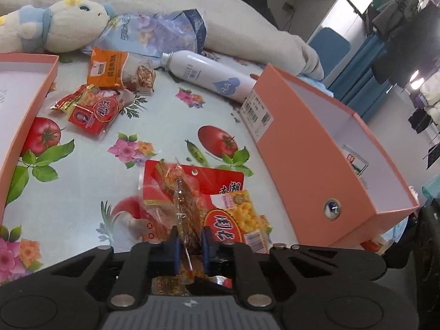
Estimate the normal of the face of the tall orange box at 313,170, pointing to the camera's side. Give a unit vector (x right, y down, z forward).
(-0.86, -0.09, -0.50)

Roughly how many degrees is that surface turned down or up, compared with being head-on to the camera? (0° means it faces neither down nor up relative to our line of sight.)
up by 6 degrees

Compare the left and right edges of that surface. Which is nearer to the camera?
right

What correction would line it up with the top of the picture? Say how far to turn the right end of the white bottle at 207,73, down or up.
turn it up by 23 degrees

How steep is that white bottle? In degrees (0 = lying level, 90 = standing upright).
1 degree

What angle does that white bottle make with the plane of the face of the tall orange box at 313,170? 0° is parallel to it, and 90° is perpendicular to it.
72 degrees

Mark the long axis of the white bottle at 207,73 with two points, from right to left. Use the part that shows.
250,93 and 162,55

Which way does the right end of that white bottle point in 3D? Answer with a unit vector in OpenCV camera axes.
(0.89, 0.34, 0.31)

